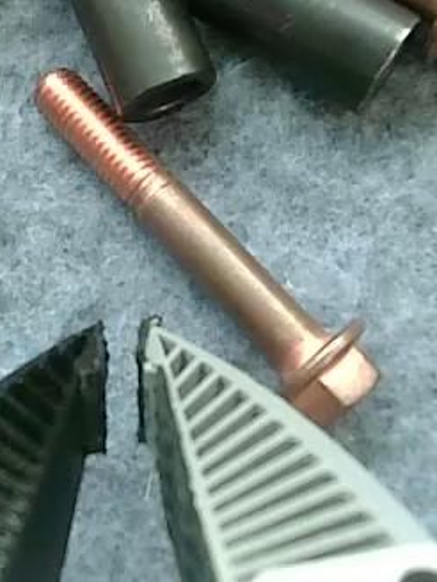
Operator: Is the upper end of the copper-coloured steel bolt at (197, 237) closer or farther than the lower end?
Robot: Farther.
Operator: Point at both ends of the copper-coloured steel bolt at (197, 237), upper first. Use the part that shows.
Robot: (43, 77) and (357, 403)
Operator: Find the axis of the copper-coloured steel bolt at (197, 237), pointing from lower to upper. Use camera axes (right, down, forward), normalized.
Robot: (-0.68, -0.72, 0.16)
